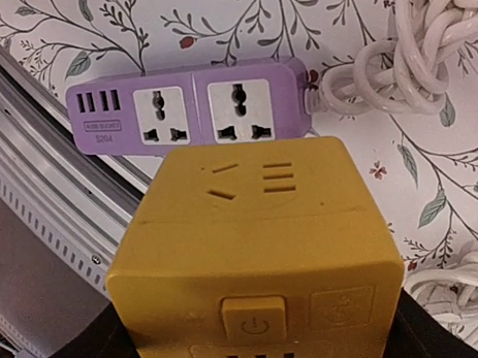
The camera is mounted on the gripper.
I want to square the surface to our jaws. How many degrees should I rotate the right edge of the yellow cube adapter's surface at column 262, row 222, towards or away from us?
Turn it 2 deg away from us.
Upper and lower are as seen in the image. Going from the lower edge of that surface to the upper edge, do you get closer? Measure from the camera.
No.
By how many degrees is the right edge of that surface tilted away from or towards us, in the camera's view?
5 deg towards.
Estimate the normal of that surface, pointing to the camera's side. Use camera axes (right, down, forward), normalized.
x=-0.09, y=-0.84, z=-0.53
